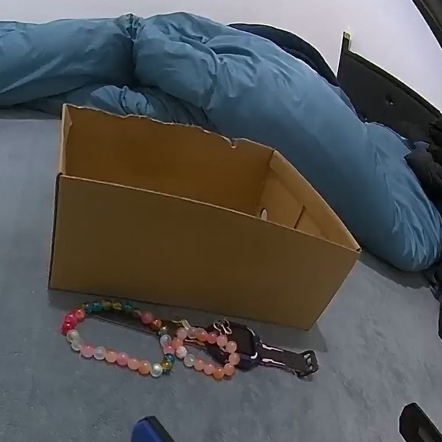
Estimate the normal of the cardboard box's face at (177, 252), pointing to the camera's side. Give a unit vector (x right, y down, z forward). [0.25, 0.56, -0.79]
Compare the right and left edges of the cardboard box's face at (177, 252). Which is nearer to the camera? the left edge
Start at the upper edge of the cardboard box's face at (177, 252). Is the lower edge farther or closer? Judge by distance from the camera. farther
